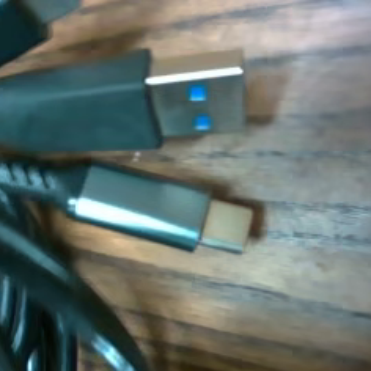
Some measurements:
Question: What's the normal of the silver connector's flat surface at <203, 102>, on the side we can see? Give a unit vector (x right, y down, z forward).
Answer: (0.07, 0.77, -0.63)

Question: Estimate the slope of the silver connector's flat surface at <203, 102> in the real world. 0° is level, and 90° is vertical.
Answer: 54 deg.

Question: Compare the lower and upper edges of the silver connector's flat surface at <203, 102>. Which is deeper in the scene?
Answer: Lower.

